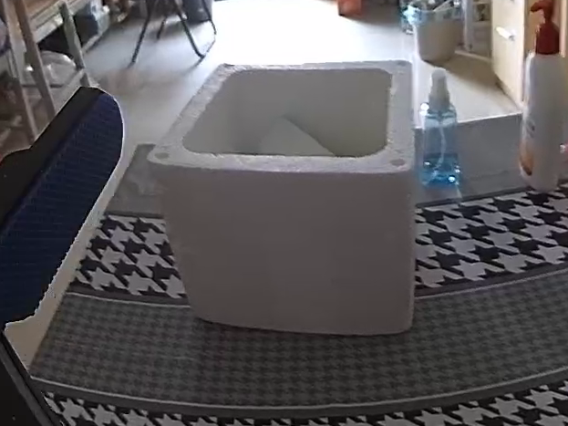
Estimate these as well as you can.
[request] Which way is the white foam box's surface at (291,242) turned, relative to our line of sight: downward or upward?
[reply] downward
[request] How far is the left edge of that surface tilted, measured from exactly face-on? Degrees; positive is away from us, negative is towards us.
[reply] 14
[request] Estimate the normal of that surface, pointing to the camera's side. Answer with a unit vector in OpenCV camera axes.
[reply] [-0.19, 0.61, -0.77]
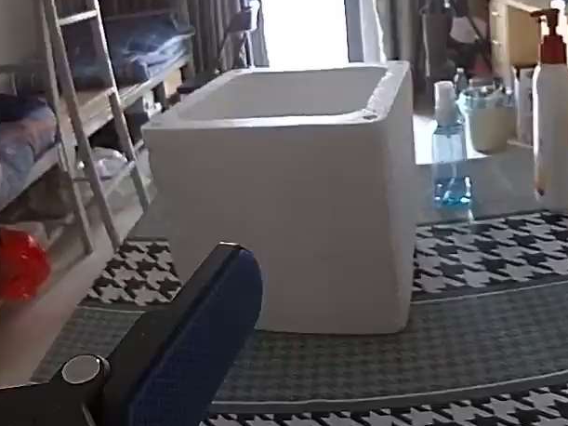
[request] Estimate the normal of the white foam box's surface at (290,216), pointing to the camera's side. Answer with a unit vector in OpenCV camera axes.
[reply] [-0.28, 0.44, -0.85]
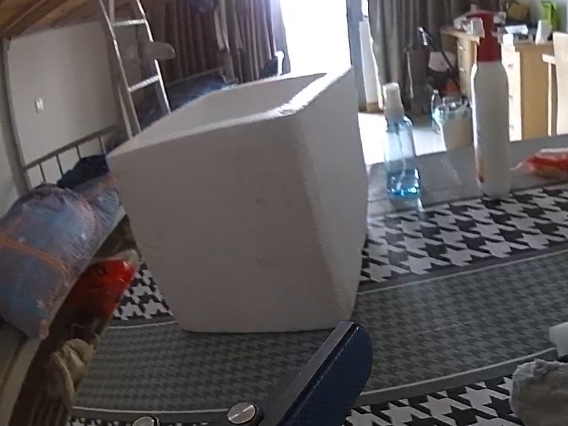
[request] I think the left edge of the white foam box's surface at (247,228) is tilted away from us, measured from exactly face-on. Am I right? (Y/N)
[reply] Y
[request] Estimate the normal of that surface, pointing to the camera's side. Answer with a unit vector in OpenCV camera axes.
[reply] [-0.30, 0.49, -0.82]
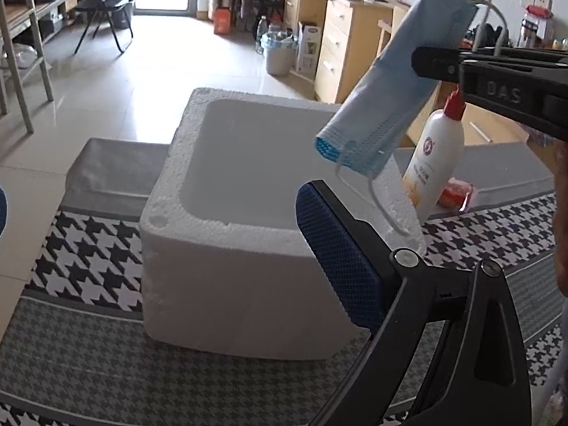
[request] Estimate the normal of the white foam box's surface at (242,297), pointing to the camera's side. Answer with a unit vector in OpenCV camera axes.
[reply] [0.02, 0.72, -0.70]
